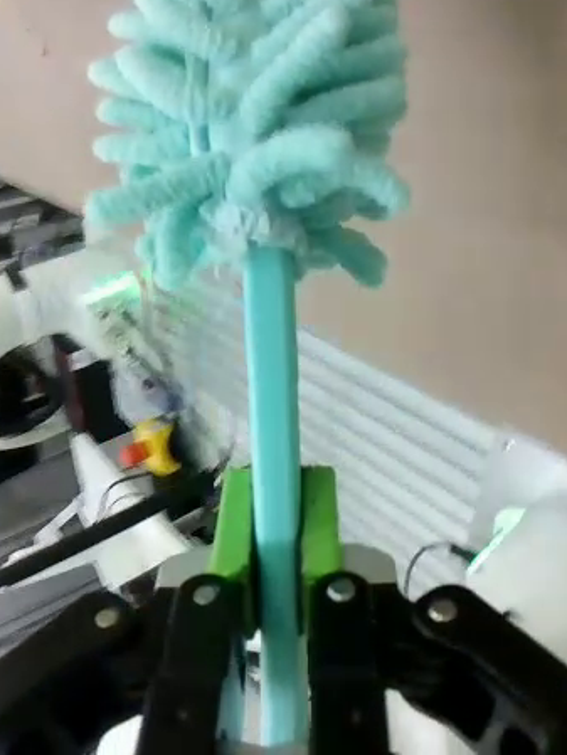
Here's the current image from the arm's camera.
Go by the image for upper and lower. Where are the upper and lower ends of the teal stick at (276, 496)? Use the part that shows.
(269, 247) and (282, 745)
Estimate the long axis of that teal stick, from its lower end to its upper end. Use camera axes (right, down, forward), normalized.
[-0.03, -0.99, -0.14]
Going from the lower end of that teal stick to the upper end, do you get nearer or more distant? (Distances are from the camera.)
nearer
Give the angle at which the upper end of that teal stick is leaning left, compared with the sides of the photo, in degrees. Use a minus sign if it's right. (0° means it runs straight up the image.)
2
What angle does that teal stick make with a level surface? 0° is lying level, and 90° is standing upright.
15 degrees
